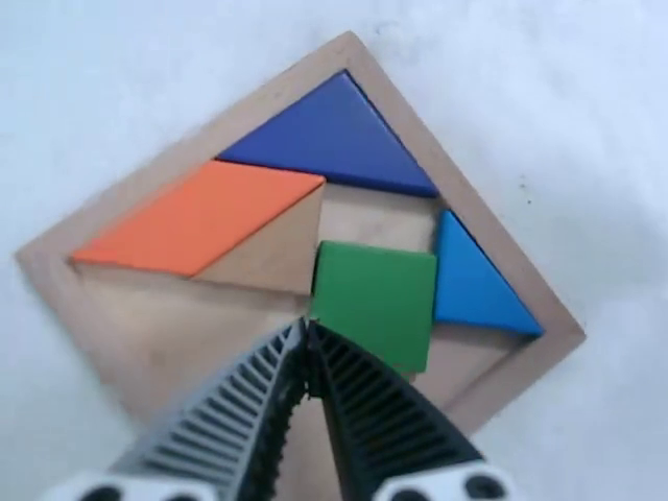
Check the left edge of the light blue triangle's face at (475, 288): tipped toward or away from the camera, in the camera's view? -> Toward.
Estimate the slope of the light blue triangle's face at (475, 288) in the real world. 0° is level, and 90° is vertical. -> 2°.
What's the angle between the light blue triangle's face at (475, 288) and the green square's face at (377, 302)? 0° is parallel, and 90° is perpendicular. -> 3°.
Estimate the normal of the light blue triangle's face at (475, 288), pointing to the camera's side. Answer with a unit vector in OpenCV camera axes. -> [0.12, -0.10, -0.99]
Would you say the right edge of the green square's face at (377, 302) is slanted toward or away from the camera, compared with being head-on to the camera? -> Away.
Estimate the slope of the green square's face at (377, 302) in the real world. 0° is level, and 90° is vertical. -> 2°.
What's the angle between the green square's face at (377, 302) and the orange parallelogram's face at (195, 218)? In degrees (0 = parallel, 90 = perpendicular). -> 2°.
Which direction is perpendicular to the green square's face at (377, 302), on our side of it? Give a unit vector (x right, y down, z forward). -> [0.08, -0.07, -0.99]
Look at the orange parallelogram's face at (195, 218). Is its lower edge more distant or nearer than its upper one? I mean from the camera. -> Nearer.
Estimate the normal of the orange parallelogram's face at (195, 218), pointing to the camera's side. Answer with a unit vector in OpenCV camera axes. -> [0.07, -0.10, -0.99]
